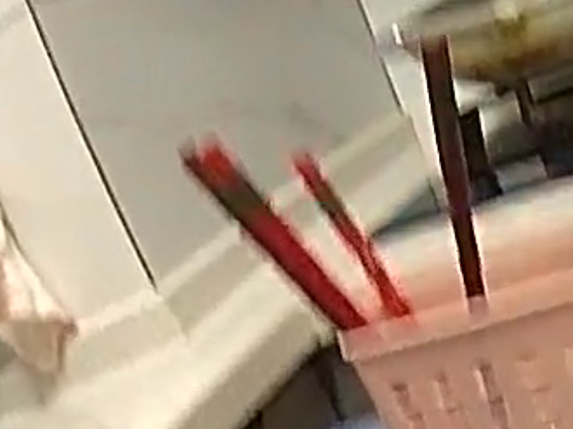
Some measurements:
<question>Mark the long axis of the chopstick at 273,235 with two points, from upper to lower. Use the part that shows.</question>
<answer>191,141 and 356,331</answer>
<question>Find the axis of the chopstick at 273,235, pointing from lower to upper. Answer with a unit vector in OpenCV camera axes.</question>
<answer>(-0.66, -0.75, -0.02)</answer>
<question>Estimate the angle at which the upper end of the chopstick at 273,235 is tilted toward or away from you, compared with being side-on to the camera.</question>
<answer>2 degrees toward</answer>
